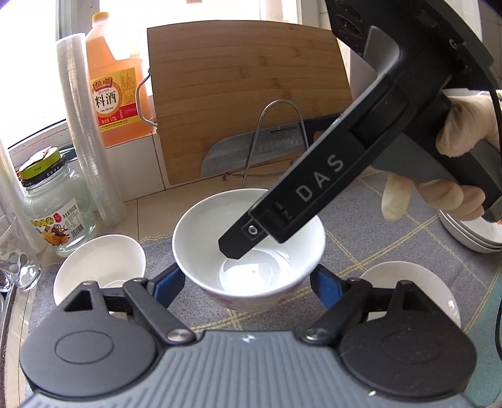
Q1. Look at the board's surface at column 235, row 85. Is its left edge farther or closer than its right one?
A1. closer

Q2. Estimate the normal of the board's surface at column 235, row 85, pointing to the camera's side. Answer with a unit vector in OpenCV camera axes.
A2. x=0.35, y=0.15, z=-0.93

